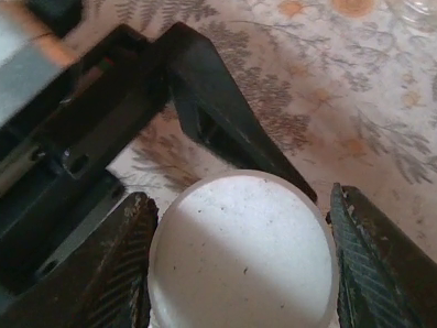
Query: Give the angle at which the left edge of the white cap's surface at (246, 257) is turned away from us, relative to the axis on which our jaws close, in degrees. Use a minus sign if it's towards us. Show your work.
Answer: Normal (right, down, forward): x=-0.09, y=-0.26, z=-0.96
Line between the fingertips: x=1.00, y=-0.01, z=-0.05
Result: 2
